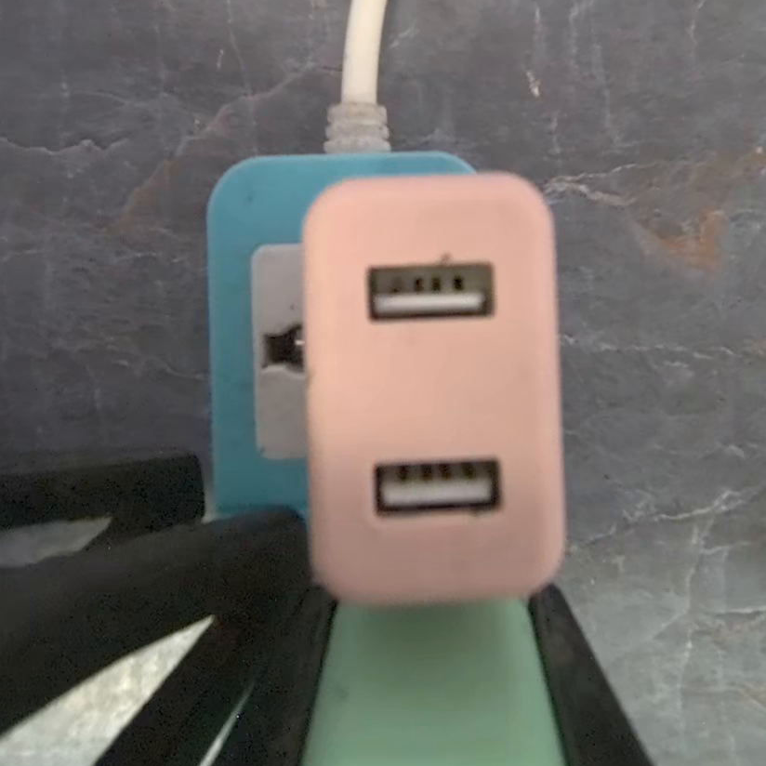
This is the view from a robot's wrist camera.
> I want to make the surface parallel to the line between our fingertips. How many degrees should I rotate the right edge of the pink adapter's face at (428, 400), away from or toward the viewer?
turn it 1 degree toward the viewer
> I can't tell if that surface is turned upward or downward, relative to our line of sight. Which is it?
down
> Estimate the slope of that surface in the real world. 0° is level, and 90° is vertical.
1 degree
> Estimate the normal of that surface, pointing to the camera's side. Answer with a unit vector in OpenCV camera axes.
x=-0.04, y=0.16, z=-0.99
